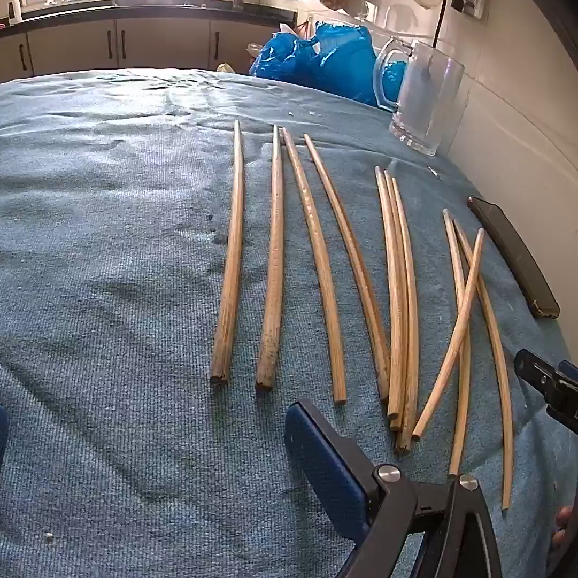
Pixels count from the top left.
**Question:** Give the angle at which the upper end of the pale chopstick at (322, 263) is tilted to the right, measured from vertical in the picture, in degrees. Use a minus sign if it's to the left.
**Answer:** -11

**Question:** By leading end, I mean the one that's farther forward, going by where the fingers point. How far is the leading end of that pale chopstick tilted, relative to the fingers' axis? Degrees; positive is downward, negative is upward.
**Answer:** -40

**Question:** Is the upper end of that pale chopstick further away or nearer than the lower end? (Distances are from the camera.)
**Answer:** Further away

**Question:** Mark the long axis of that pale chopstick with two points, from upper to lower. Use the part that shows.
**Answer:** (283, 128) and (339, 403)

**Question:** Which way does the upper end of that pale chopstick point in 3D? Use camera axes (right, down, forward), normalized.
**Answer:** (-0.07, -0.77, 0.63)

